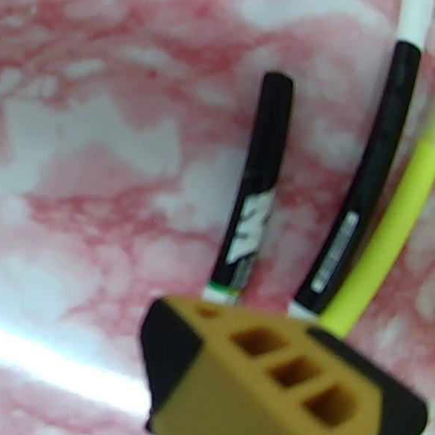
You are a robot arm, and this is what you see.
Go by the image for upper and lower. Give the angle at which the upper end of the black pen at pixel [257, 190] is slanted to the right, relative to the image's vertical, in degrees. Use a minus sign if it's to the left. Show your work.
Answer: Ends: upper [281, 72]; lower [219, 304]
Result: 15
